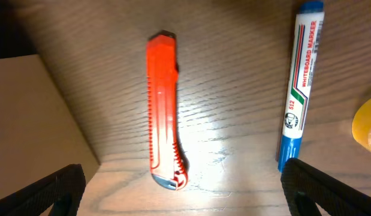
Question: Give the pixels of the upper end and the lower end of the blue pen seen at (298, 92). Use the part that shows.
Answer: (312, 1) and (285, 173)

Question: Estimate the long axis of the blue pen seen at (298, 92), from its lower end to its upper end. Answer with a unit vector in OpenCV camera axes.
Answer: [-0.08, -0.91, -0.40]

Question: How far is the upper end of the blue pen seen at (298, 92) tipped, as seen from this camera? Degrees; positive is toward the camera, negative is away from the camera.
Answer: 22

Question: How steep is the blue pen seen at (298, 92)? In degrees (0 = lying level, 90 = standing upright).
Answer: 1°

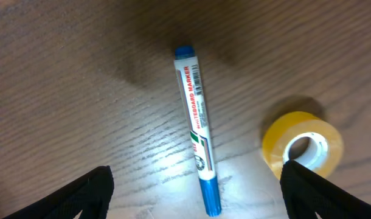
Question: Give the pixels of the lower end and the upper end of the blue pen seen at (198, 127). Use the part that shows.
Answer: (214, 216) and (183, 46)

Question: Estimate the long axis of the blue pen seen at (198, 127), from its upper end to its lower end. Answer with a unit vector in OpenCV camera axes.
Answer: [0.19, 0.93, 0.31]

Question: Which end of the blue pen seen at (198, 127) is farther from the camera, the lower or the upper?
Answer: Lower

